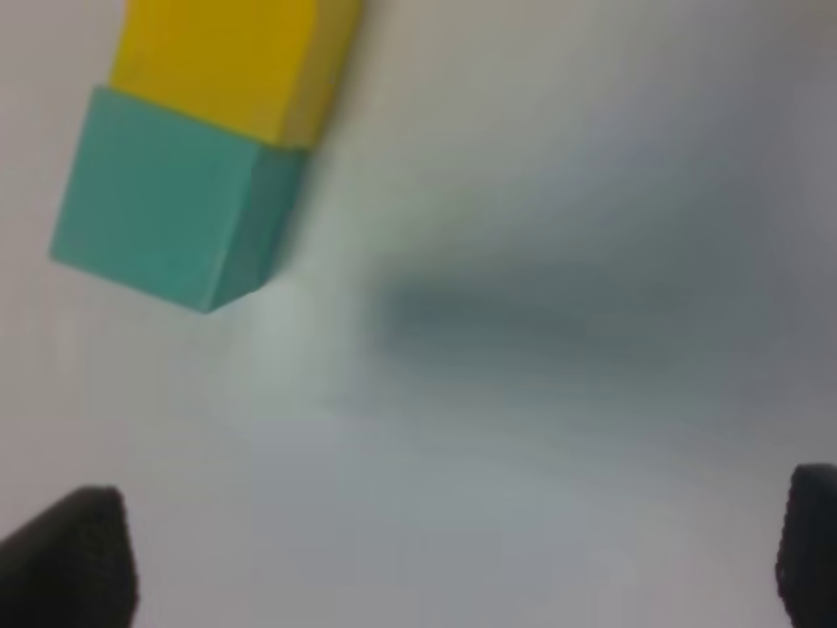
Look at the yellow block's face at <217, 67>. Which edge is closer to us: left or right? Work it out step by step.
Normal (right, down, forward): x=-0.07, y=0.10, z=-0.99
Result: Right.
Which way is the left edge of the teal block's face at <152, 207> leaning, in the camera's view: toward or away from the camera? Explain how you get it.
Normal (right, down, forward): x=-0.11, y=0.14, z=-0.98
Result: Away.
